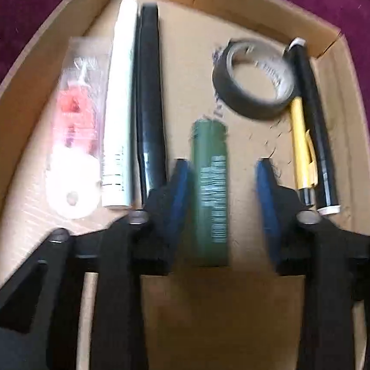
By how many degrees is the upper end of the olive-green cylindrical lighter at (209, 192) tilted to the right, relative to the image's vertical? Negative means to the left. 0
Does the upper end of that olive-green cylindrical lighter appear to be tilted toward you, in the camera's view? No
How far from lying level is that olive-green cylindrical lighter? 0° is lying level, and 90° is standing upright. 2°
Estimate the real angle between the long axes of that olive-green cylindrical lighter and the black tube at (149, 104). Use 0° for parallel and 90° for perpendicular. 9°
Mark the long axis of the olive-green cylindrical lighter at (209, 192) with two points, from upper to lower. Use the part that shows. (210, 118) and (209, 266)
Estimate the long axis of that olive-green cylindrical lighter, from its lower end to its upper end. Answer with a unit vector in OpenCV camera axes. [0.04, -0.98, 0.20]
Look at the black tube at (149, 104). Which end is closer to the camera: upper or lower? The lower end
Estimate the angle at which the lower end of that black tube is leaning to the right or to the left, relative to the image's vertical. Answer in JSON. {"direction": "right", "degrees": 2}
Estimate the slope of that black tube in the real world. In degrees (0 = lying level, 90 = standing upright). 1°
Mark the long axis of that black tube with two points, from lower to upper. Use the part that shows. (156, 204) and (148, 3)
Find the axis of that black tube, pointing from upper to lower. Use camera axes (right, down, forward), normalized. [0.12, 0.97, -0.20]
